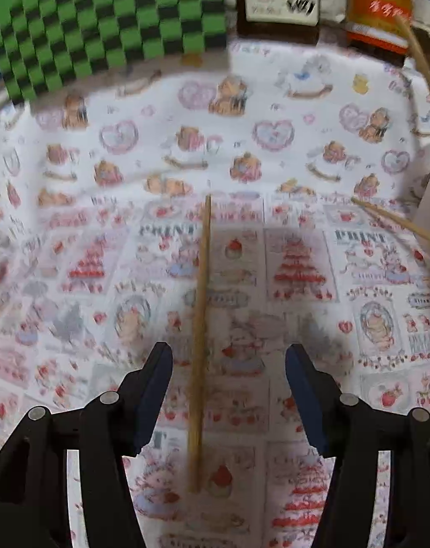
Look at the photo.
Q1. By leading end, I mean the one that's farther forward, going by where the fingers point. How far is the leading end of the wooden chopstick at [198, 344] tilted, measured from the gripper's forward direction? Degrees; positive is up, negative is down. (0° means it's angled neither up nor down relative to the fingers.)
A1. 40

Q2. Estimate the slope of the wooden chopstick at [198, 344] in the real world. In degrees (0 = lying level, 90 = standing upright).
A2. 0 deg

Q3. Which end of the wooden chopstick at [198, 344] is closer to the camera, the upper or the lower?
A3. lower

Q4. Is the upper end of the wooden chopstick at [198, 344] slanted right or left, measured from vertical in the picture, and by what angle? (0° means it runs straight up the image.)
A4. right by 3 deg

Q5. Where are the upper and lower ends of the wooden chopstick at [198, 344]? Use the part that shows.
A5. [209, 194] and [194, 492]

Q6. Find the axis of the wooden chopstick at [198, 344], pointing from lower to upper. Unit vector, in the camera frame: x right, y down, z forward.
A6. [0.03, -0.81, 0.59]

